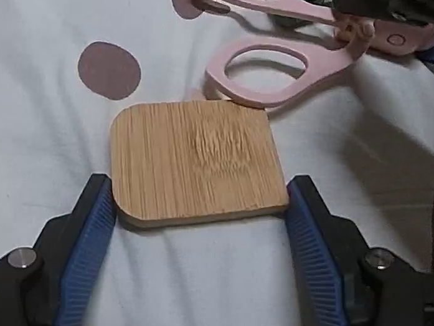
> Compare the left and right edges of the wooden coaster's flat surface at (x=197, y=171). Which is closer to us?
The left edge
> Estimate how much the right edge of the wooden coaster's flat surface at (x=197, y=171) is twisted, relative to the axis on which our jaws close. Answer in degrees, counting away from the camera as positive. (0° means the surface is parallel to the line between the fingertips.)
6
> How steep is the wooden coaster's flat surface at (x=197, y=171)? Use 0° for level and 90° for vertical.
2°
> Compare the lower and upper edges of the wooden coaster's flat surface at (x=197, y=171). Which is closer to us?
The lower edge
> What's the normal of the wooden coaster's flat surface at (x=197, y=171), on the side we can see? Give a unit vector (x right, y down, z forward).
x=0.17, y=-0.47, z=-0.87
